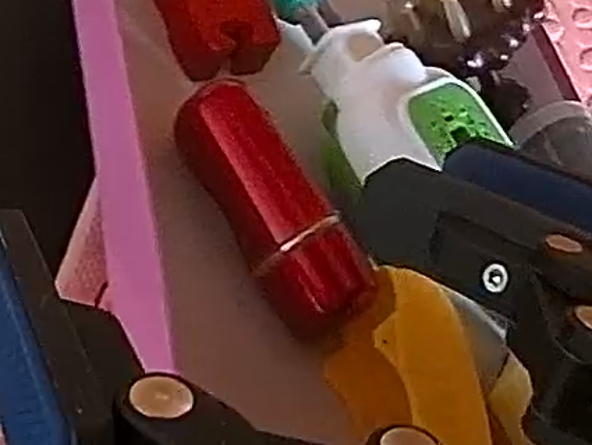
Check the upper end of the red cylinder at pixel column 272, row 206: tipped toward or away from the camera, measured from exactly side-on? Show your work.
Ends: upper column 194, row 92; lower column 345, row 322
Axis, lower to upper (right, down, forward): x=-0.56, y=-0.80, z=0.20
Result: away
